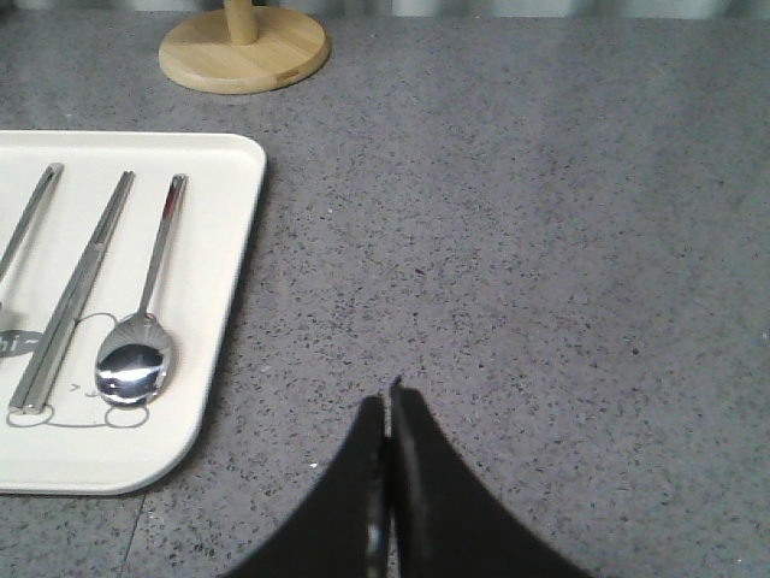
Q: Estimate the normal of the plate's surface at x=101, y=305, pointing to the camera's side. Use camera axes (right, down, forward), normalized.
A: x=-0.01, y=-0.66, z=-0.75
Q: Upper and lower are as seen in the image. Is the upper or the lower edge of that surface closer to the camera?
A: lower
